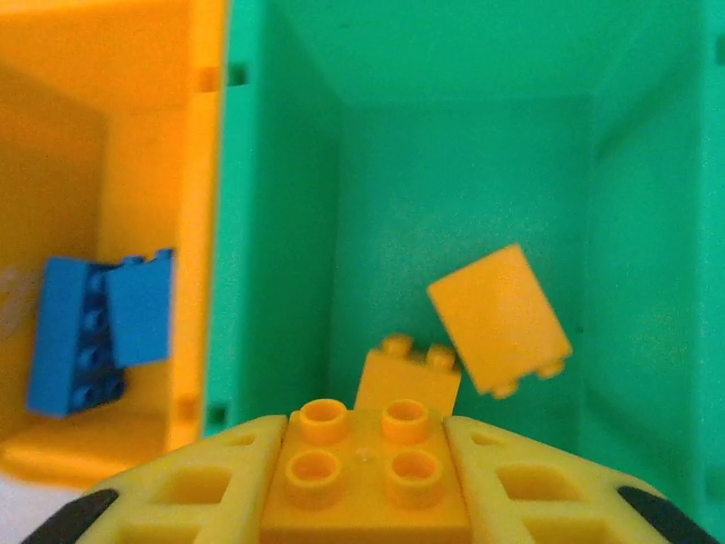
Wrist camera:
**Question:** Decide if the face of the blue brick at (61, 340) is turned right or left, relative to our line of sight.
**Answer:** left

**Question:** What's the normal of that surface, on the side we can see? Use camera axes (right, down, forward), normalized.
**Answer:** x=-0.20, y=-0.04, z=-0.98

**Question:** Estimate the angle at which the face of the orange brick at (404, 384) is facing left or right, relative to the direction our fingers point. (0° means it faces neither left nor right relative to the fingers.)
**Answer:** 13° left

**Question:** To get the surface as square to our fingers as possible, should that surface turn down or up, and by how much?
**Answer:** turn it 30° down

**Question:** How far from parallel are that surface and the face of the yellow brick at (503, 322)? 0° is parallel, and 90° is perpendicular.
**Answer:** 2°

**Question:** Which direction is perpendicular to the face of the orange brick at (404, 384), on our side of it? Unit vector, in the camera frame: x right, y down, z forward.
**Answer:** x=-0.20, y=-0.07, z=-0.98

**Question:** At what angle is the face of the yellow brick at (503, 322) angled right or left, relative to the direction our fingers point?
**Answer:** 13° left

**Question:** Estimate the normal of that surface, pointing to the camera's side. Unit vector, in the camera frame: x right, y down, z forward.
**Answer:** x=-0.20, y=-0.03, z=-0.98

